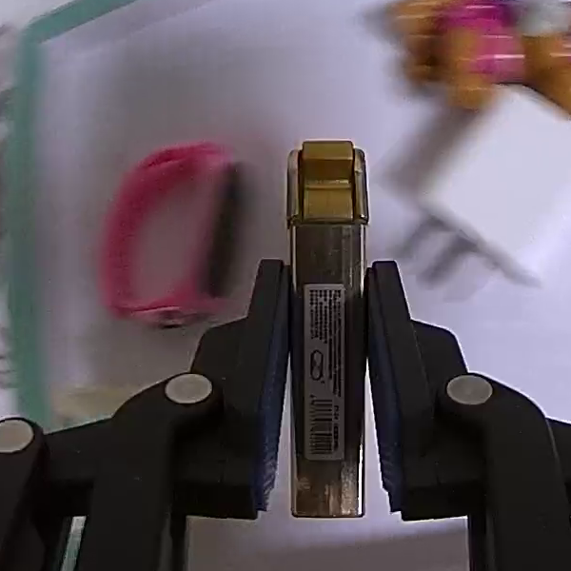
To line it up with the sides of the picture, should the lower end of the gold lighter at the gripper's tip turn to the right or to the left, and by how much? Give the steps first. Ends: lower (329, 517); upper (324, 141)
Result: Turn it left by 1°
